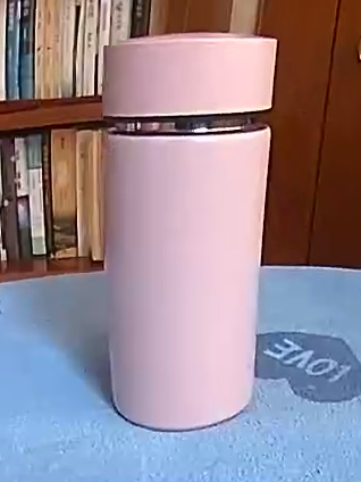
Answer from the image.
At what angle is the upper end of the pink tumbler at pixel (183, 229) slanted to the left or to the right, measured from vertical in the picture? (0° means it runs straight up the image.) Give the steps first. Ends: upper (190, 34); lower (187, 429)
Result: 1° right.
